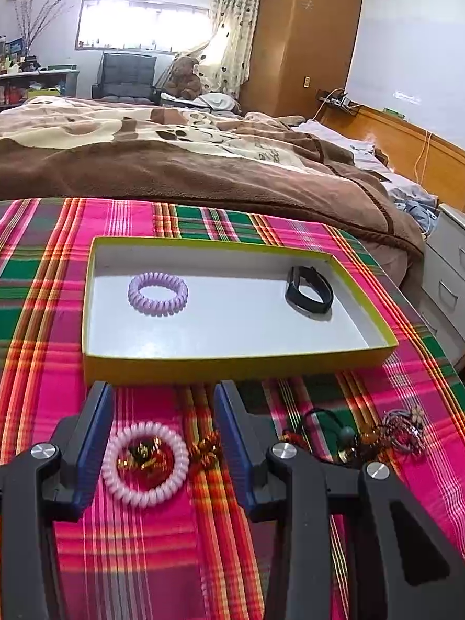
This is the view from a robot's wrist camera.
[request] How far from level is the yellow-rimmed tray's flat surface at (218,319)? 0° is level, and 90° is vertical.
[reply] 0 degrees
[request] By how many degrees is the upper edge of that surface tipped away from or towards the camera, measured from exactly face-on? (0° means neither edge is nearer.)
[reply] 46 degrees away
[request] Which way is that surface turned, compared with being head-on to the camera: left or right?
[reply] Right
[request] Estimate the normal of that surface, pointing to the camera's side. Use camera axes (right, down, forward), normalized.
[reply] x=0.27, y=-0.72, z=-0.64
